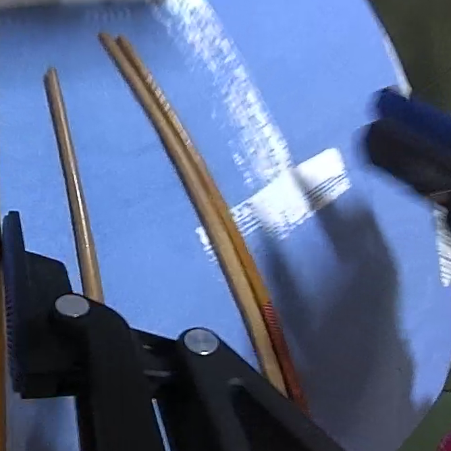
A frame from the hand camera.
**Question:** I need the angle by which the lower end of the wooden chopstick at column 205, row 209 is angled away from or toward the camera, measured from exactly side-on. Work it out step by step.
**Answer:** Ends: lower column 280, row 395; upper column 104, row 31
Axis, upper to lower (right, down, forward): x=0.46, y=0.88, z=0.16
Result: 8° away

